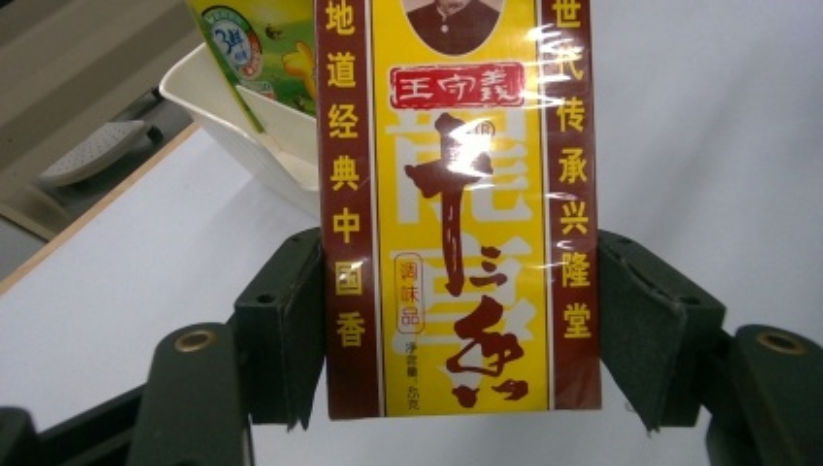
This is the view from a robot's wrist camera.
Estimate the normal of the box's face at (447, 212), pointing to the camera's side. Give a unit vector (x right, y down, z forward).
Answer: [0.01, 0.06, -1.00]
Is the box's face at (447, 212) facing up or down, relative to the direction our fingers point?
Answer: up
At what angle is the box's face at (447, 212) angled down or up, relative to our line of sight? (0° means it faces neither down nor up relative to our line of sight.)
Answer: 1° down
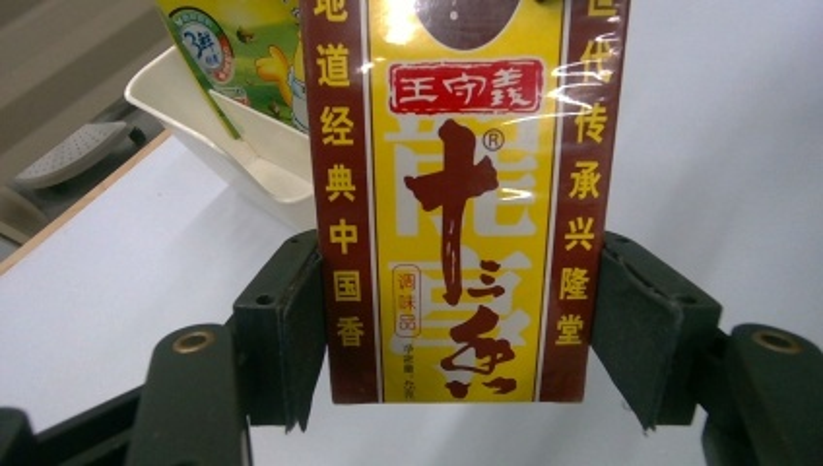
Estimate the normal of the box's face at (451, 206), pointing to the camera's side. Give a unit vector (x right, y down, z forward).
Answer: [0.00, 0.22, -0.98]
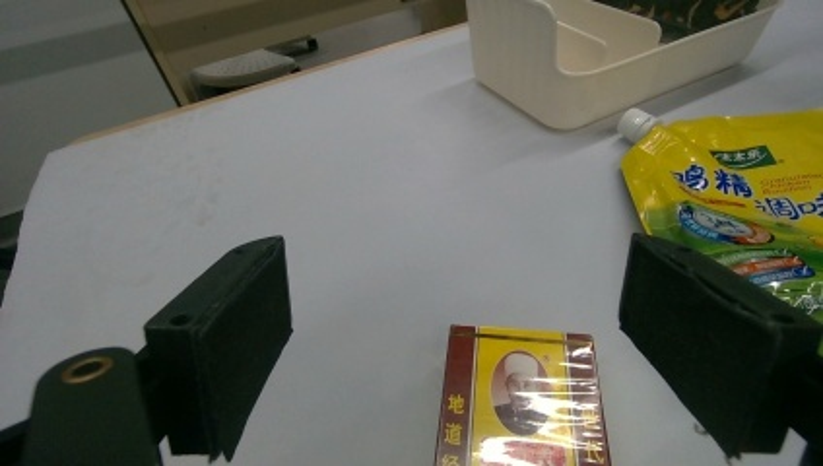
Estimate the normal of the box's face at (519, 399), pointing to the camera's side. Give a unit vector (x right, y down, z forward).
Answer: [-0.09, -0.70, -0.70]
